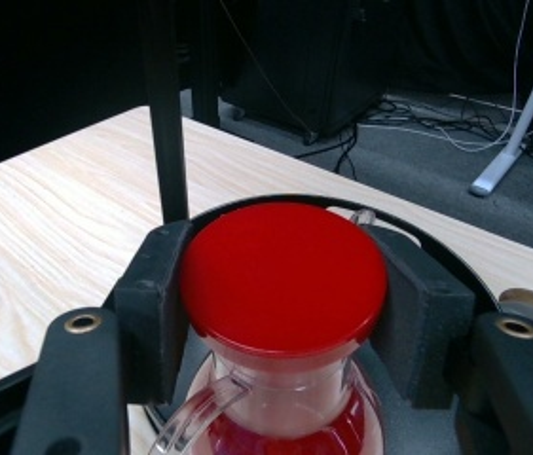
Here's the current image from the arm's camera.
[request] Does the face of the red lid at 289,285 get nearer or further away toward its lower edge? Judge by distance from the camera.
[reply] Nearer.
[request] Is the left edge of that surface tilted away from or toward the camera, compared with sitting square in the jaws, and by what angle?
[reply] 3° away.
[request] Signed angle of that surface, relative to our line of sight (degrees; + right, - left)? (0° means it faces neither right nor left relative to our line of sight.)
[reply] 4
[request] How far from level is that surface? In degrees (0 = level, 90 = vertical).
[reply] 5°.
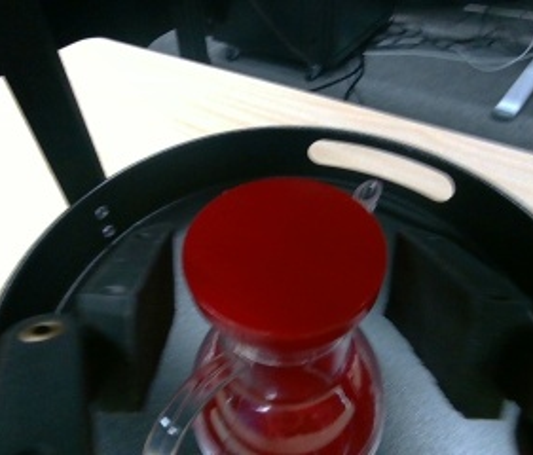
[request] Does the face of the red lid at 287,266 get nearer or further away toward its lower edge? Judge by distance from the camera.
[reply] Nearer.
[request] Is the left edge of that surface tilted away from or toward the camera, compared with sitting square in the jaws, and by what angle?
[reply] 4° away.
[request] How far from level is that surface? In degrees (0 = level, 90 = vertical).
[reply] 5°.
